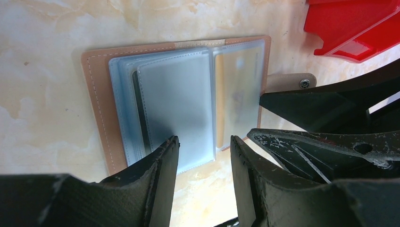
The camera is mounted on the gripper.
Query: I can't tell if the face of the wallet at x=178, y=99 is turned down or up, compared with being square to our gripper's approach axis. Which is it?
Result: Up.
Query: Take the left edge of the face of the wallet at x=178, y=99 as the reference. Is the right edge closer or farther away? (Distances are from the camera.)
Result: Farther away.
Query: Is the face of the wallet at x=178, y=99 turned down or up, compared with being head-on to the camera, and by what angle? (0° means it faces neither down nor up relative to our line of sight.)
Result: 17 deg down.
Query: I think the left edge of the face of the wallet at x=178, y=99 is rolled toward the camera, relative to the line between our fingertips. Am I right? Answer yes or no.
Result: Yes.
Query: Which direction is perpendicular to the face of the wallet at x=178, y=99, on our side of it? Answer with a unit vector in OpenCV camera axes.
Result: (0.58, 0.31, -0.76)
